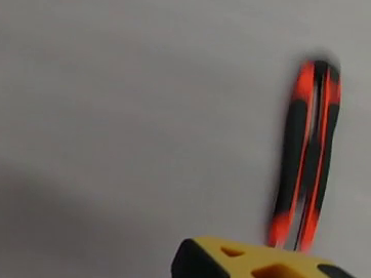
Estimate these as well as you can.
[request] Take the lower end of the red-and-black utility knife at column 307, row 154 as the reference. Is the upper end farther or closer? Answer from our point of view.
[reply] Farther.
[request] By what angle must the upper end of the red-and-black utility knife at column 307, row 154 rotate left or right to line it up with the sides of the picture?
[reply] Turn it 8 degrees left.
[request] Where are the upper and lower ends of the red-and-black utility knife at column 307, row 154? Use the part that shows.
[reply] column 315, row 58 and column 288, row 248
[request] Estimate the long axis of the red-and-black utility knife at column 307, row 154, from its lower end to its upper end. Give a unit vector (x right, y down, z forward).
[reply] x=0.26, y=-0.85, z=0.46
